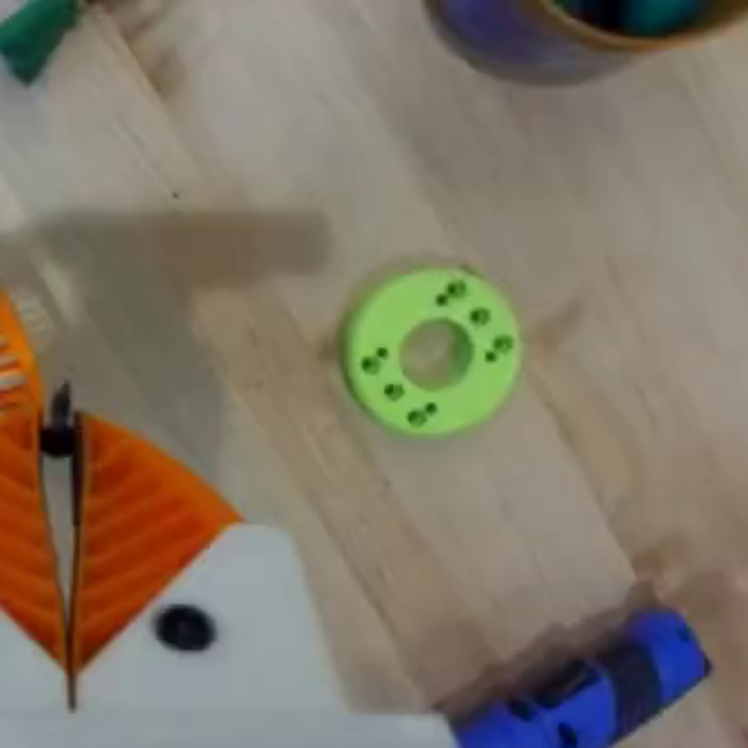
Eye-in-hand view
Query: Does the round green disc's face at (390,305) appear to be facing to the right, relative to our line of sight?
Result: Yes.
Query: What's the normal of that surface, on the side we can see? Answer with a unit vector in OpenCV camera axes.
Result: x=0.33, y=0.15, z=-0.93
